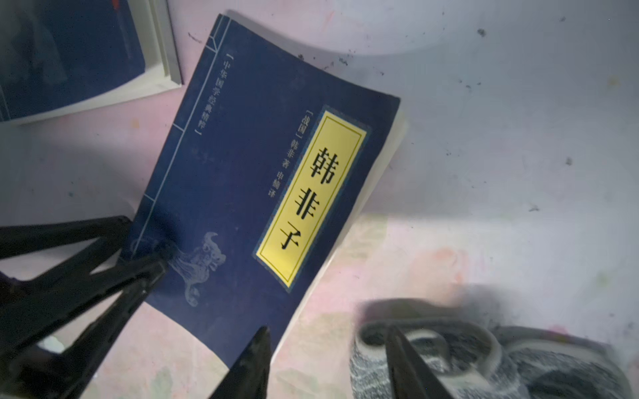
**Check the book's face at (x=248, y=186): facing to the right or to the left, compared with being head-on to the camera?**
to the left

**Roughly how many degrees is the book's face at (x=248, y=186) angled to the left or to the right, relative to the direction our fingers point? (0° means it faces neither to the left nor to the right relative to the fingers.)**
9 deg to the left

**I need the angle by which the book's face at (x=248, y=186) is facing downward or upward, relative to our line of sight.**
3 deg downward

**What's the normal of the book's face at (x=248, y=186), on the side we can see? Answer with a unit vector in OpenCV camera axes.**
[-0.15, 0.10, -0.98]

